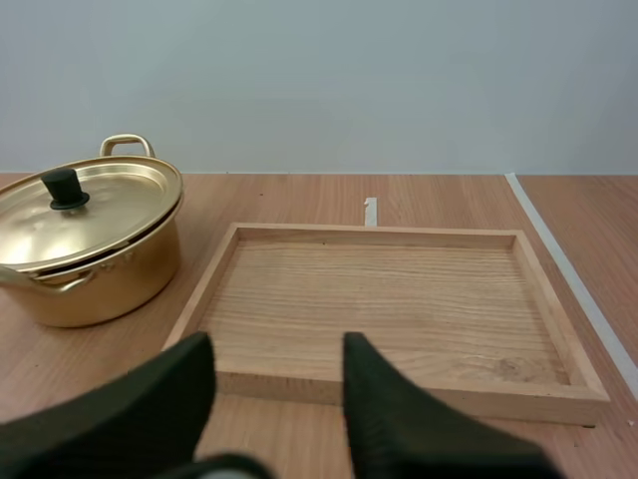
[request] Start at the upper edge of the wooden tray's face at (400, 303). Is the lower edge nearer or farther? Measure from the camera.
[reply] nearer
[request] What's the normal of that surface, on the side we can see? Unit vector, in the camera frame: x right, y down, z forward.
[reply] (-0.06, -0.79, -0.61)
